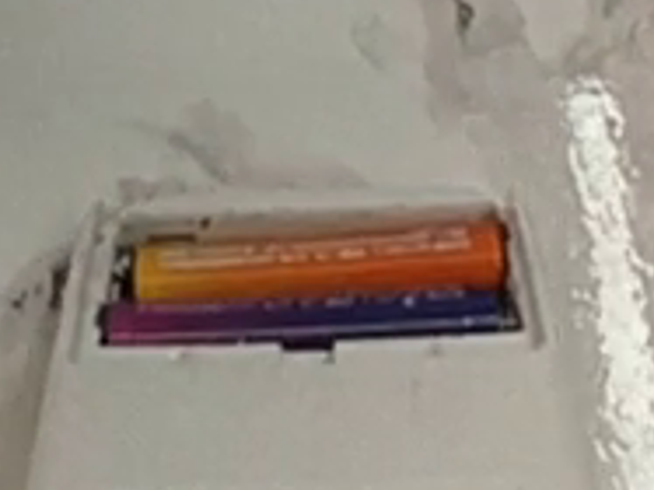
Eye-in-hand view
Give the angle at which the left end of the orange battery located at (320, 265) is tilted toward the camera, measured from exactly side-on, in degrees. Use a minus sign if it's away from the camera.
-2
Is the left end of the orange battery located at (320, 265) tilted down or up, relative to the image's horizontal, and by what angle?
Down by 3 degrees.
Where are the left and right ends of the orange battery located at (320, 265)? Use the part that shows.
(133, 274) and (506, 253)
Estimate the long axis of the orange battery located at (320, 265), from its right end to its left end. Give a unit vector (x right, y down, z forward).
(-1.00, 0.06, 0.02)
